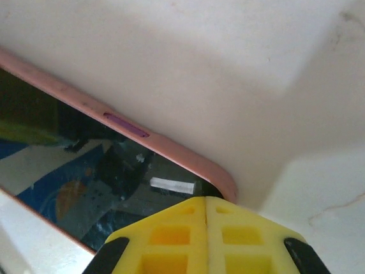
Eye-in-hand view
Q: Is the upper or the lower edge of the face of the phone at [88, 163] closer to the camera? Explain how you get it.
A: Normal (right, down, forward): (-0.40, 0.32, -0.86)
Result: The upper edge.
